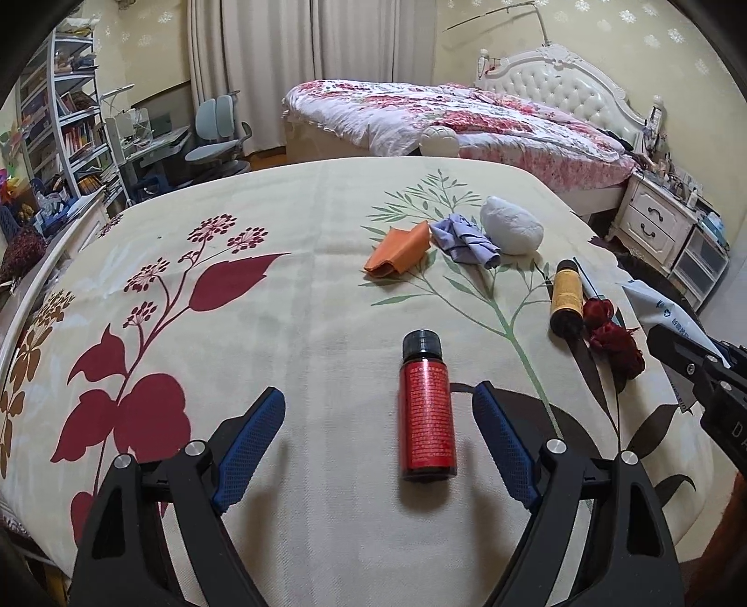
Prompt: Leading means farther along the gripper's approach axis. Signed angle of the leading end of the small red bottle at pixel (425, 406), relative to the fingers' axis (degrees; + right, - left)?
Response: 2

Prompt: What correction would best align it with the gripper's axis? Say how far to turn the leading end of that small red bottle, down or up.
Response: Turn it 33 deg down

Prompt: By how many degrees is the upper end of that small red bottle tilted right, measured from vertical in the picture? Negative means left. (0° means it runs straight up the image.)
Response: -3

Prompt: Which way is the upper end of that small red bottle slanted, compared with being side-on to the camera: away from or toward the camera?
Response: Away from the camera

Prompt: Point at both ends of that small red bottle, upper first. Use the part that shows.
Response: (420, 329) and (428, 482)

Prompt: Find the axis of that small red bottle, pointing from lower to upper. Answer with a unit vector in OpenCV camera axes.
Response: x=0.04, y=-0.73, z=0.69

